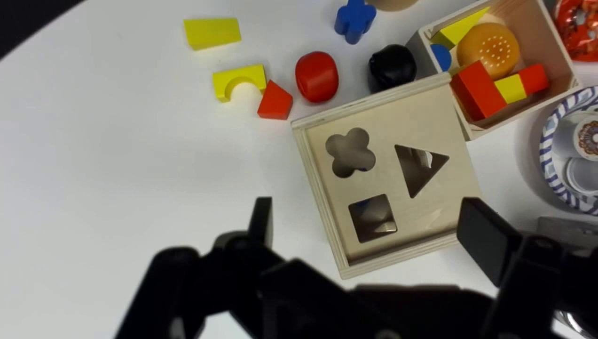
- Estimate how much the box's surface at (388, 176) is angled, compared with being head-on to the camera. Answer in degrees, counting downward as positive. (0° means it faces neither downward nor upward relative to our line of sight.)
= 8
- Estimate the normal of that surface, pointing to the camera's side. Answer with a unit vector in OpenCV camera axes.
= (0.01, 0.12, -0.99)
